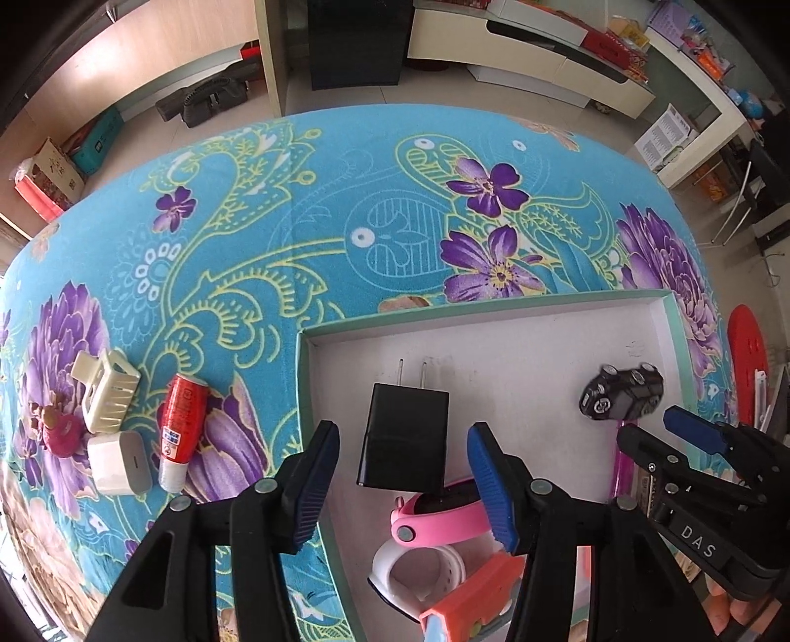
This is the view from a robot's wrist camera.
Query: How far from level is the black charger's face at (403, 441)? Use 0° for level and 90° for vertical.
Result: 8°
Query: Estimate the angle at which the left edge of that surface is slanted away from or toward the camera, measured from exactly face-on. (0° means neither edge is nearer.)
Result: toward by 6°
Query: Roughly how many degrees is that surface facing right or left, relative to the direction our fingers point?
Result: right by 5°
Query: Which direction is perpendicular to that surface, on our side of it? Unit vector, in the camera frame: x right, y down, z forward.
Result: [0.07, -0.36, -0.93]
